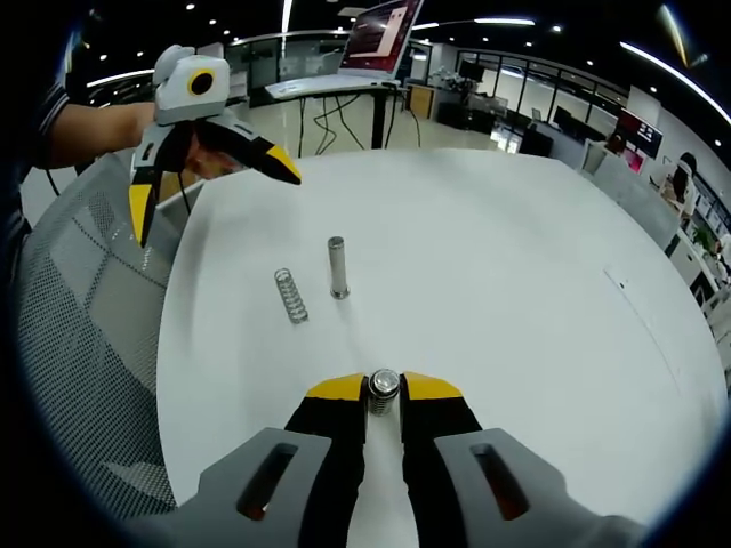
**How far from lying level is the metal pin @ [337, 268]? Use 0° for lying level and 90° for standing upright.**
88 degrees

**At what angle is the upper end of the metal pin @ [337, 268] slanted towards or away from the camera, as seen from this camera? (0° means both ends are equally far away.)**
49 degrees towards

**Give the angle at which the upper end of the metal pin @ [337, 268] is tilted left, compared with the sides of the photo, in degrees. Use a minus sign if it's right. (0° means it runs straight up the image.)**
5

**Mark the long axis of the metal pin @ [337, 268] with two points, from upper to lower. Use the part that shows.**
[335, 236] and [340, 299]

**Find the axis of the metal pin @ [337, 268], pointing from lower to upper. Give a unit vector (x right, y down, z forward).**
(0.02, -0.65, -0.76)

